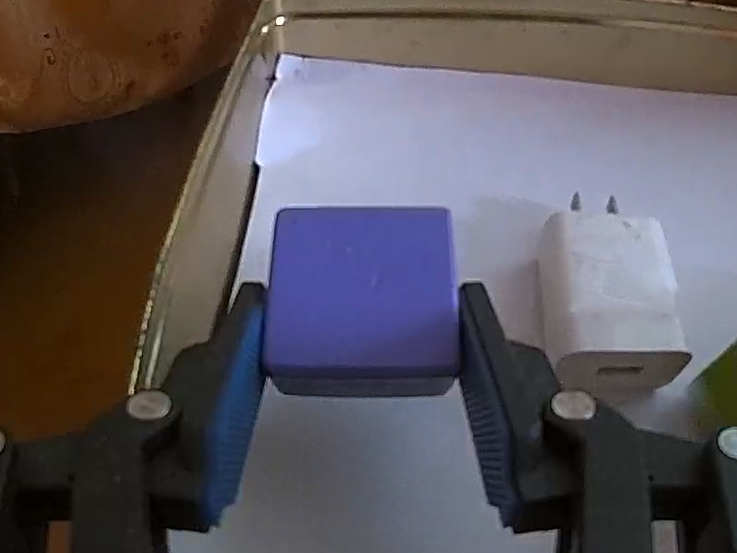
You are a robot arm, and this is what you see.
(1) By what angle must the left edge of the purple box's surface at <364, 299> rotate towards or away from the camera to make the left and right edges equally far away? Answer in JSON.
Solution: {"turn": "none", "degrees": 0}
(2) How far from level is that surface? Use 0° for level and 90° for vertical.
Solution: 8 deg.
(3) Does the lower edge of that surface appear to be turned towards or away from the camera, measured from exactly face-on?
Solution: Towards.
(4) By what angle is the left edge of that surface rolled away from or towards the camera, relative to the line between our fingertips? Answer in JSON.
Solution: {"direction": "away", "degrees": 1}
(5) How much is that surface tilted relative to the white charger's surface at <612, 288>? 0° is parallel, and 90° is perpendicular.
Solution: 12 deg.
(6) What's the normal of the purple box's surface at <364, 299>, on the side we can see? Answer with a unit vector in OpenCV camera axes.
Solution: (0.01, -0.41, -0.91)
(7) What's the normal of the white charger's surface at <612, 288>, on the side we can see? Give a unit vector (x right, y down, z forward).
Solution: (-0.03, -0.59, -0.81)
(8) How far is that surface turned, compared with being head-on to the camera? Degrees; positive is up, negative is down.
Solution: 37
